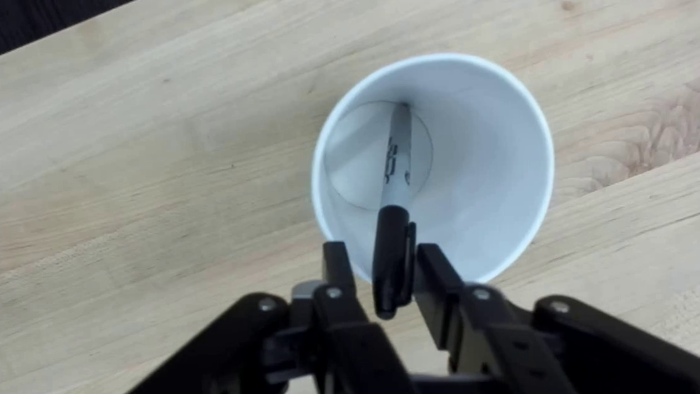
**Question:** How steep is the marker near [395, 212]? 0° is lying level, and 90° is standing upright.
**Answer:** 52°

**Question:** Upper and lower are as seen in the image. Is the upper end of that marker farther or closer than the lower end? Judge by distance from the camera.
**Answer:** farther

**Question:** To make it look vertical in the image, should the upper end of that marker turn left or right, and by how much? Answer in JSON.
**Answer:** {"turn": "left", "degrees": 2}

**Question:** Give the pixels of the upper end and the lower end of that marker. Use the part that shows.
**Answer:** [399, 104] and [391, 319]

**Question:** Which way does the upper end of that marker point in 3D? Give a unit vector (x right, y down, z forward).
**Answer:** [0.09, -0.70, 0.71]

